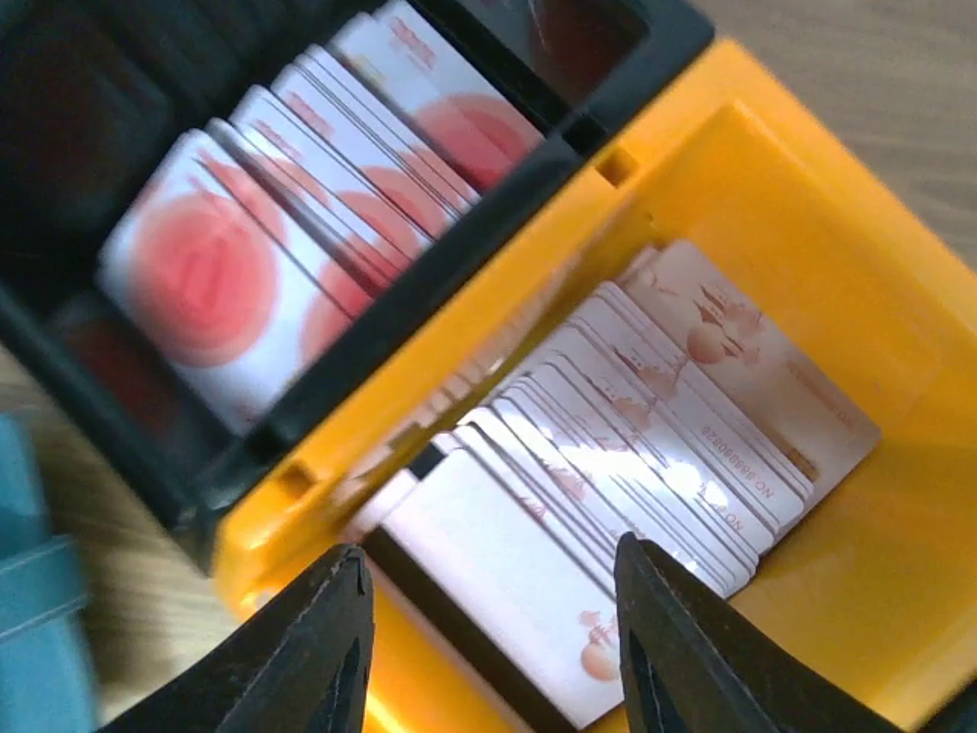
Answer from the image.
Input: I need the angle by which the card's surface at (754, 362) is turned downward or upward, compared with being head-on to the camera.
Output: Upward by 1°
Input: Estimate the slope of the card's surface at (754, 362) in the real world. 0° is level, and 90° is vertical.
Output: 4°
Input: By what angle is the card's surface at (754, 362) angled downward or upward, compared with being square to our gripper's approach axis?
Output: Upward by 27°
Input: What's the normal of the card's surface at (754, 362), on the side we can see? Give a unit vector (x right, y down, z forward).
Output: (-0.04, -0.02, -1.00)
